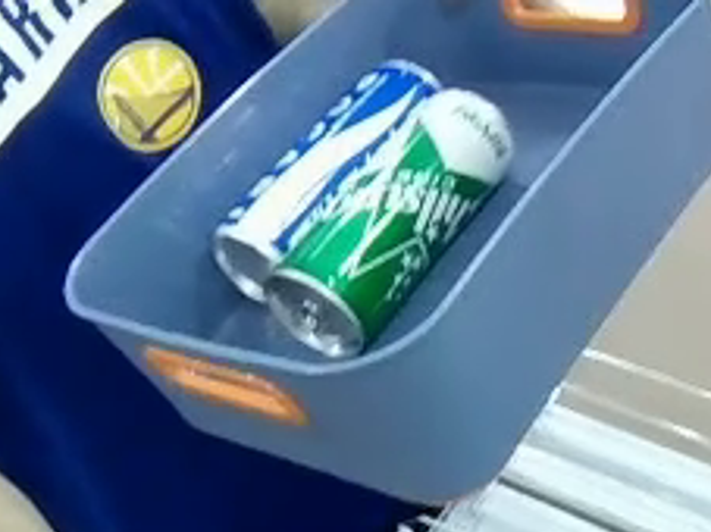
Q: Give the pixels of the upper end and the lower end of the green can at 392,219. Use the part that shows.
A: 490,102 and 298,339
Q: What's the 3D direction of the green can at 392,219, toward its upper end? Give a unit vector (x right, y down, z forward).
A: x=0.56, y=-0.74, z=0.38
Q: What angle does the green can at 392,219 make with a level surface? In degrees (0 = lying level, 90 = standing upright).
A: 4°
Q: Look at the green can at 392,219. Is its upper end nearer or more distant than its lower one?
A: more distant
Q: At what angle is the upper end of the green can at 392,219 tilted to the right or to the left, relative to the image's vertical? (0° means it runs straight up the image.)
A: 39° right
